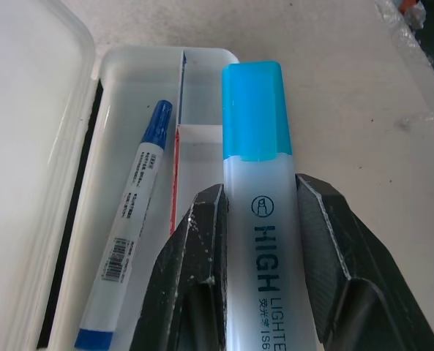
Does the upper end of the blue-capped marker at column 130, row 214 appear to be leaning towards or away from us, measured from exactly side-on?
away

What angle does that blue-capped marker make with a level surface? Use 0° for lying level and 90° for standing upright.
2 degrees

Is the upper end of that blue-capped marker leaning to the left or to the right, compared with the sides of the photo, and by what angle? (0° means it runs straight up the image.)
right by 17 degrees

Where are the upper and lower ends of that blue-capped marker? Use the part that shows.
column 166, row 100 and column 89, row 349

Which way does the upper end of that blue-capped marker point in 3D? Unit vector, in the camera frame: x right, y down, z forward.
x=0.16, y=-0.89, z=0.43

